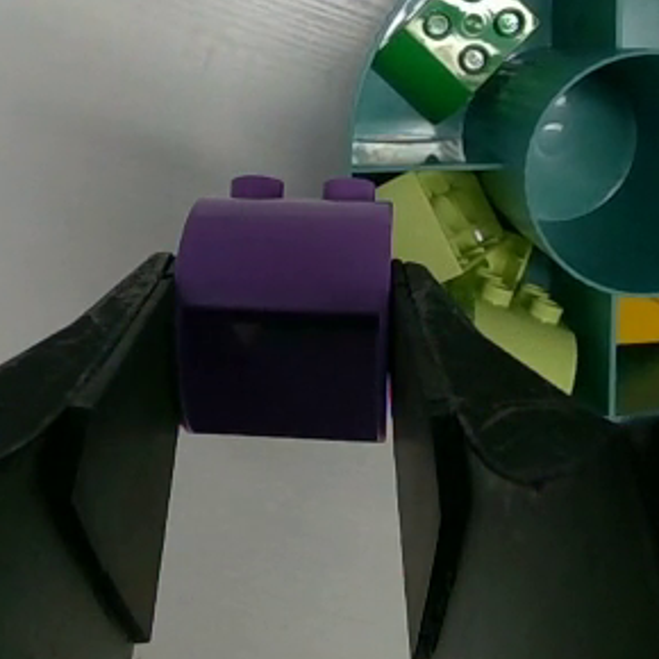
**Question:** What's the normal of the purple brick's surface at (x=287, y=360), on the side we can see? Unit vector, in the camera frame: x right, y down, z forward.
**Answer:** (-0.04, 0.48, -0.88)

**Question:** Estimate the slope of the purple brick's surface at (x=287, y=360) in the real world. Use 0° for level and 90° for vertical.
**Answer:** 11°

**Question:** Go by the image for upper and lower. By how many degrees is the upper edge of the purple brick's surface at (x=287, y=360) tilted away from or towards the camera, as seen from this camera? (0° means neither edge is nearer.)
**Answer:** Towards by 31°

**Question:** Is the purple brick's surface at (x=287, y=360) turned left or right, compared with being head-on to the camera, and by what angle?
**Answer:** Left by 5°

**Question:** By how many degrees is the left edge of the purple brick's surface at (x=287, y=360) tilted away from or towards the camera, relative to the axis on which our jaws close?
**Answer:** Away by 2°

